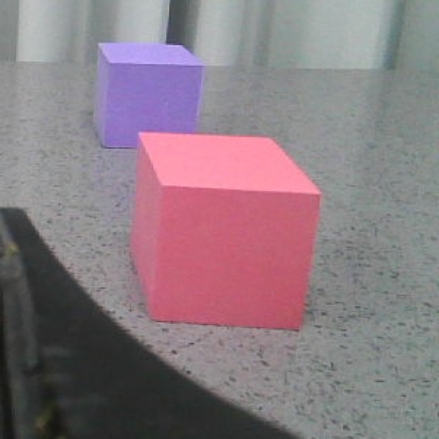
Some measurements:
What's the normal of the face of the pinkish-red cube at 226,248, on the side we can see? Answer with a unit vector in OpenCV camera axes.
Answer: [0.20, 0.45, -0.87]
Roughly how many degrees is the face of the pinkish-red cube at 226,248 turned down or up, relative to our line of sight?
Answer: 30° down.
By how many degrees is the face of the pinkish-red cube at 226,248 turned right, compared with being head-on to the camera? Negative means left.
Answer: 13
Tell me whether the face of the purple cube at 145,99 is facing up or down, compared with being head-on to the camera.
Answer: Down.
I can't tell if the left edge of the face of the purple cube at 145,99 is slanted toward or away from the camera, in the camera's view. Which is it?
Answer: Toward.
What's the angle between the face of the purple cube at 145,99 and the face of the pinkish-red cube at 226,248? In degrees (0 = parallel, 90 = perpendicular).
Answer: 4°.
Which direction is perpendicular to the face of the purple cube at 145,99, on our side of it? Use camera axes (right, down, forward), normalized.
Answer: [0.27, 0.46, -0.85]
